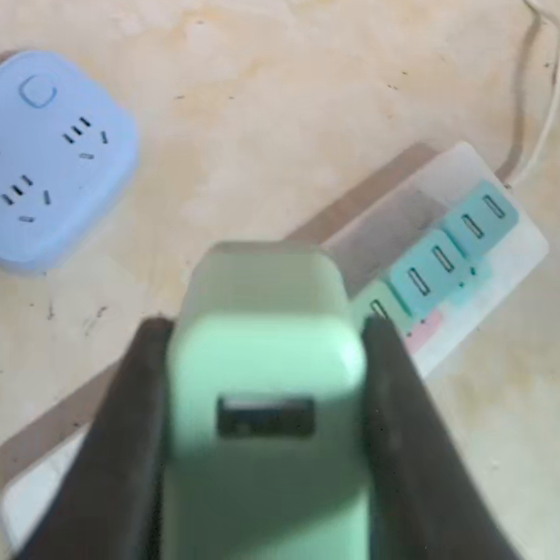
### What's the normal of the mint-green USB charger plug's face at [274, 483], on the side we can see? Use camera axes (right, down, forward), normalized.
x=0.04, y=0.31, z=-0.95

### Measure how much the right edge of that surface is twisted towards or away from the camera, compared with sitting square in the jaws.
0°

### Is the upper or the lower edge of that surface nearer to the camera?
Upper

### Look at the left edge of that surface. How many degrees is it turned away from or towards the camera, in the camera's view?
2° towards

